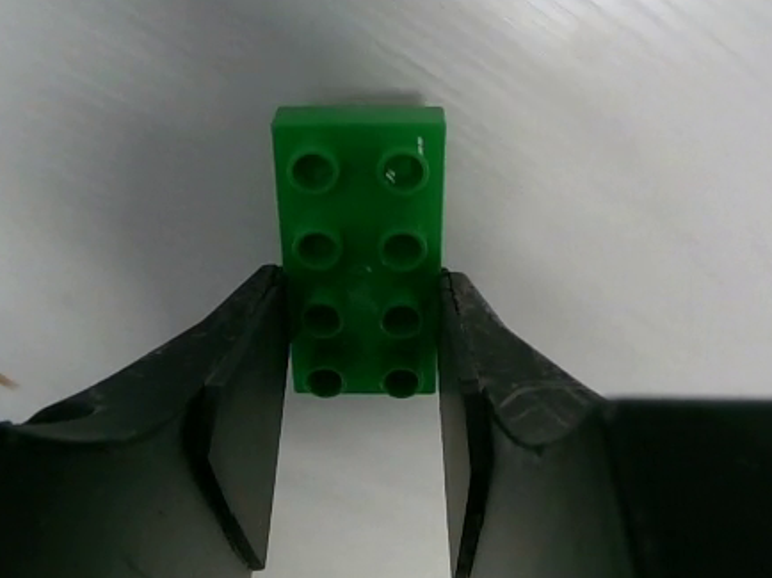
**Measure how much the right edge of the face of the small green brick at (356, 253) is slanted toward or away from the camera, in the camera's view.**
toward by 2 deg

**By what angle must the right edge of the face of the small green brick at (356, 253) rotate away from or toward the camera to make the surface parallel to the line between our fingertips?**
turn it toward the camera by 1 deg

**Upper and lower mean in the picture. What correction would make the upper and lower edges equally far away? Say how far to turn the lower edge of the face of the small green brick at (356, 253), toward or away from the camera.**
turn it toward the camera by 29 deg

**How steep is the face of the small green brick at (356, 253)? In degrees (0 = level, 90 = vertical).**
3 deg

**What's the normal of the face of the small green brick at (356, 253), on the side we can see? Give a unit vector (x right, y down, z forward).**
x=0.00, y=0.53, z=-0.85

